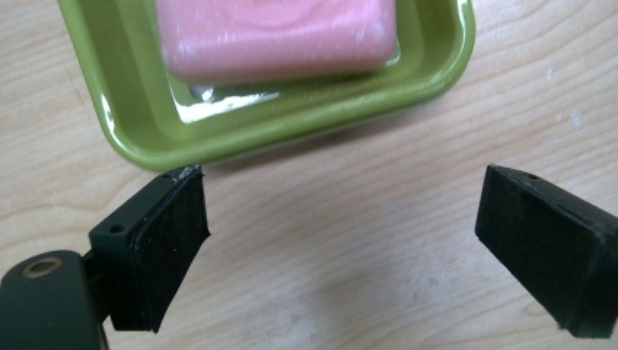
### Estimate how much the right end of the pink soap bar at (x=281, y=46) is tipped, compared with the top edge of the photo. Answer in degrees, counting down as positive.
-2

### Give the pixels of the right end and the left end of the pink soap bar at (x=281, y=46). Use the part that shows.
(x=396, y=42) and (x=162, y=51)

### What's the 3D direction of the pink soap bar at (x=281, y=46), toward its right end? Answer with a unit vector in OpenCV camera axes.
x=1.00, y=-0.04, z=-0.01

